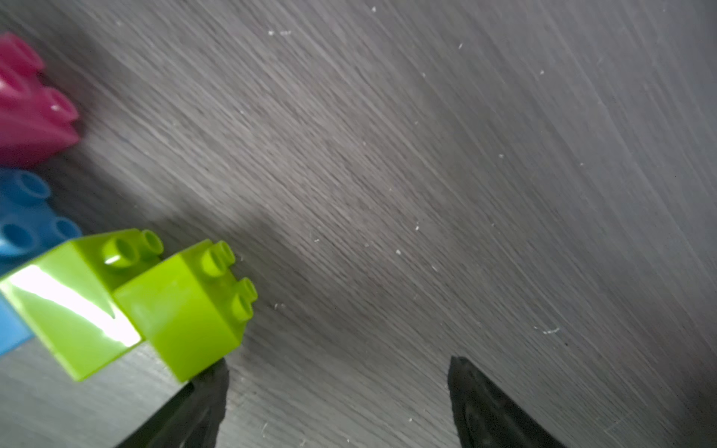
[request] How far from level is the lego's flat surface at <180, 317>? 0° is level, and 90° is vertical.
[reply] 1°
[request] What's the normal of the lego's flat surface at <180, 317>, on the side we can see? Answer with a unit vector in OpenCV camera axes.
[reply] (0.27, 0.06, -0.96)
